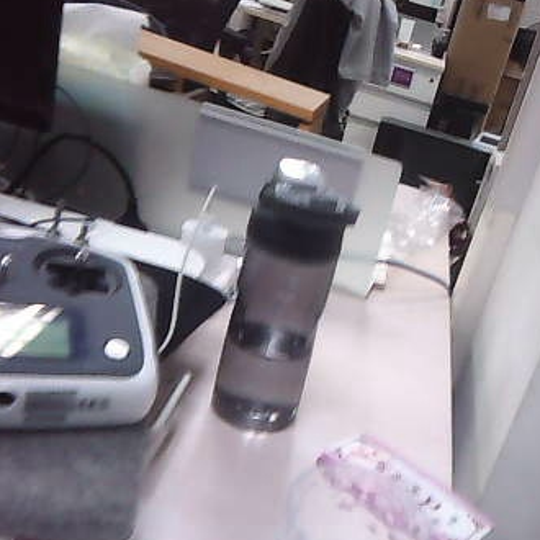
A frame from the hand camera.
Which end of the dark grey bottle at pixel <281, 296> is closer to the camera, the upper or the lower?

upper

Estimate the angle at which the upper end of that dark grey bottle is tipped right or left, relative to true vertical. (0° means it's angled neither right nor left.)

0°

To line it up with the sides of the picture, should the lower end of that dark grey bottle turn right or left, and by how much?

turn it 14° right

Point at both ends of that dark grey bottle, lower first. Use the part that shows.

<247, 428> and <315, 164>

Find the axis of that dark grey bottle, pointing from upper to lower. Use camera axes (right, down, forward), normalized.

[-0.22, 0.89, 0.40]

